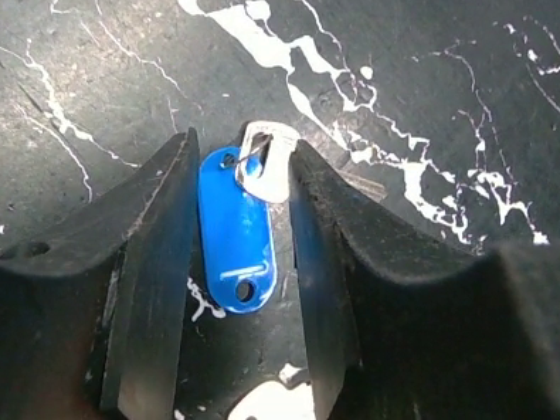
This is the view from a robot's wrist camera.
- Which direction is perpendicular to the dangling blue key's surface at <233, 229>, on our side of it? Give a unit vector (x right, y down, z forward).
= x=0.30, y=-0.01, z=-0.95
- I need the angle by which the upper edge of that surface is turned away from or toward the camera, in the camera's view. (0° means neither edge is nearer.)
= 2° toward the camera
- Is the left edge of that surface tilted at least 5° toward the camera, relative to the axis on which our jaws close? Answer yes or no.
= yes
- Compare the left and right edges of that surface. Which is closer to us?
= the left edge
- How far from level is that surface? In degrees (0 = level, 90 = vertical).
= 4°
